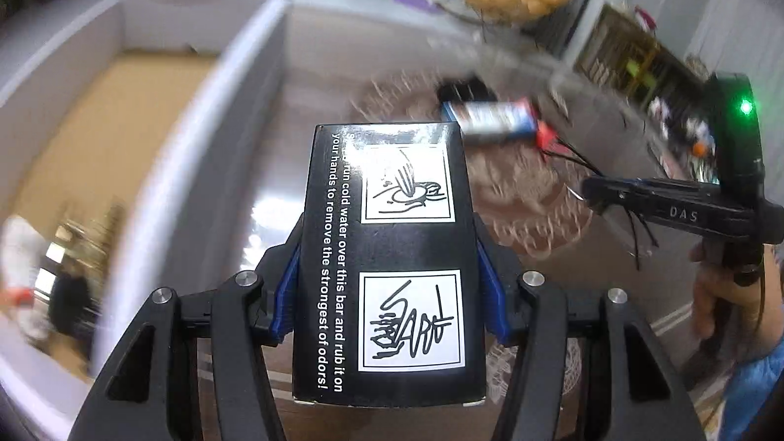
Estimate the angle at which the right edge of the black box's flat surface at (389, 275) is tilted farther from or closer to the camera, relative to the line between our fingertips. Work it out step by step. Normal (right, down, forward): (0.01, -0.37, -0.93)
Line between the fingertips: (1.00, 0.00, 0.02)
Result: Closer by 1 deg
